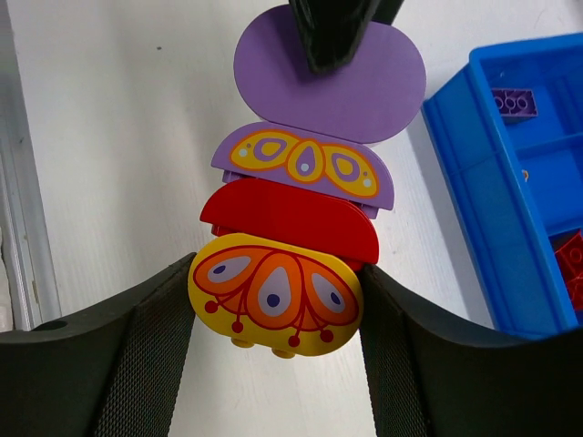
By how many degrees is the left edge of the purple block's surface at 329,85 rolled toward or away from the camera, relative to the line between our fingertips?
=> 3° away
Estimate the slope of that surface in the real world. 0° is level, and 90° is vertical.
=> 24°
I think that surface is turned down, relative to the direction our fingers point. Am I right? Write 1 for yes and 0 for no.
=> 0
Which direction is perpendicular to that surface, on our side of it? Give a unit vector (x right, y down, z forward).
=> x=-0.06, y=0.12, z=-0.99
